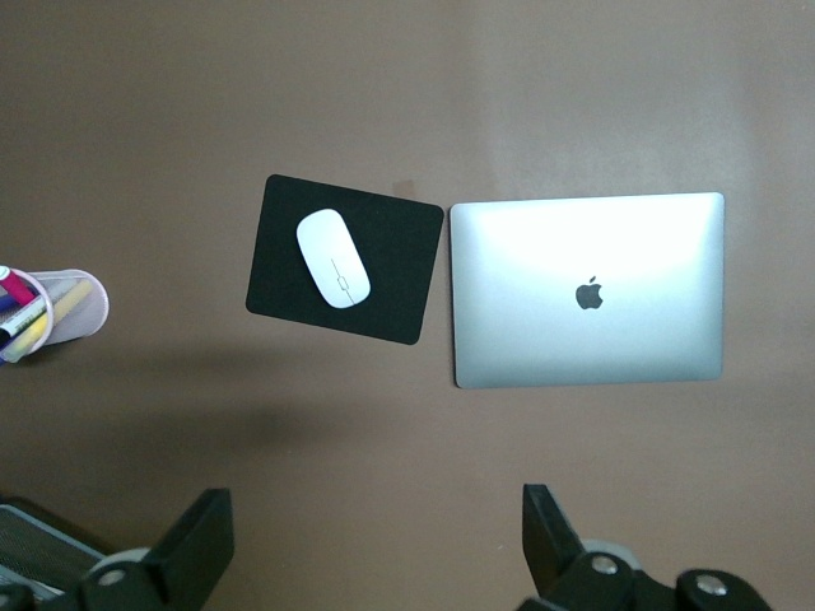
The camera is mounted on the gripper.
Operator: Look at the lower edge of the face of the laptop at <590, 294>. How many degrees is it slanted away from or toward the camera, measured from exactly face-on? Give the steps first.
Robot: Normal (right, down, forward): (-0.04, 0.09, -1.00)
Result: 4 degrees away.
